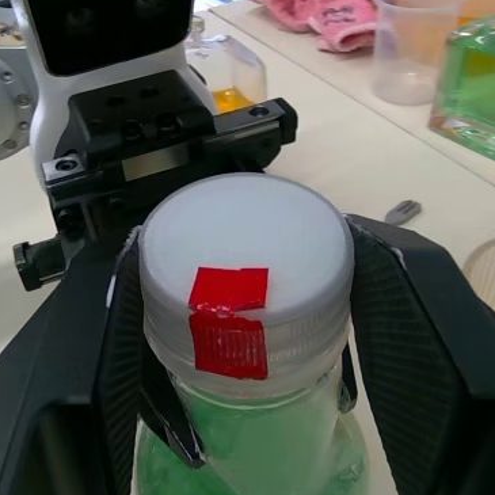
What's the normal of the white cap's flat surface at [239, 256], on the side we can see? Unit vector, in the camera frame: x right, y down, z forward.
(-0.01, -0.72, -0.69)
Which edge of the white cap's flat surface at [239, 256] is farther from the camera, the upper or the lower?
upper
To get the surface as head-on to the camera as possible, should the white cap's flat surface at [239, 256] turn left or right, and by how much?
turn it right by 2°
